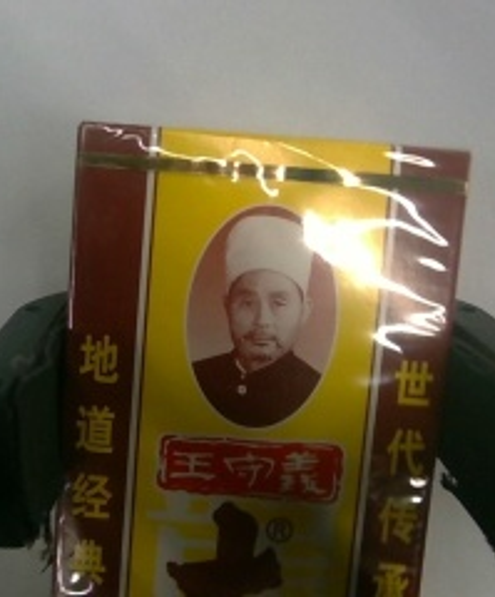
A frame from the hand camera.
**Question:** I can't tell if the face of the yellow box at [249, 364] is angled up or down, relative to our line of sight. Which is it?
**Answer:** Down

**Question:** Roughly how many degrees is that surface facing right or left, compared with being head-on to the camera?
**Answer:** 4° right

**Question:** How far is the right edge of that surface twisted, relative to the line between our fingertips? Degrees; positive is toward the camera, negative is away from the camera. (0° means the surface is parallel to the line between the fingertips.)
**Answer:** 2

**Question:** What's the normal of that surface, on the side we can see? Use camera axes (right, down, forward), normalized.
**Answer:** (0.07, 0.08, -0.99)

